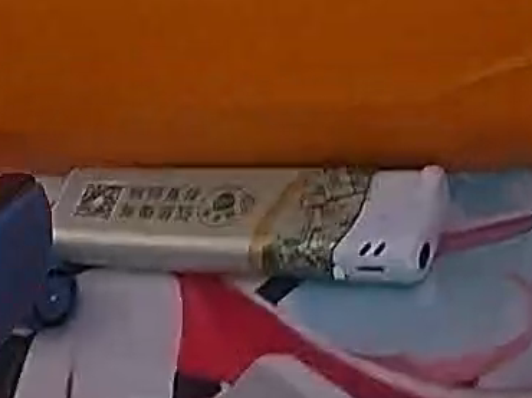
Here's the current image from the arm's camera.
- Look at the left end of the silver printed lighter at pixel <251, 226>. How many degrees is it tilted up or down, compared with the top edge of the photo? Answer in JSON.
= {"direction": "up", "degrees": 2}
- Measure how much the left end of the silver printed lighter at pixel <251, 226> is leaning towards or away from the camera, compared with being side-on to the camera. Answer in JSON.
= {"direction": "away", "degrees": 29}
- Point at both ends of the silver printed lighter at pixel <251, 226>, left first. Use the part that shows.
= <53, 217> and <449, 229>
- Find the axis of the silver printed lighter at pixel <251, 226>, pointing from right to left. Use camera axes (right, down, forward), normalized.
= [-0.89, -0.01, 0.46]
